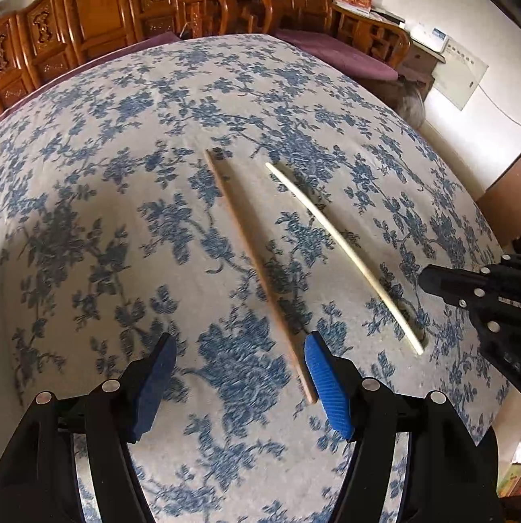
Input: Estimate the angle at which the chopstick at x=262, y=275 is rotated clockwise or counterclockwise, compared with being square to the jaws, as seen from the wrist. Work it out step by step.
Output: Ends: upper x=204, y=150; lower x=315, y=402
Axis, lower to upper (right, down, forward): x=-0.39, y=-0.87, z=0.32
Fingers: x=-0.09, y=-0.22, z=0.97
Result: counterclockwise by 26 deg
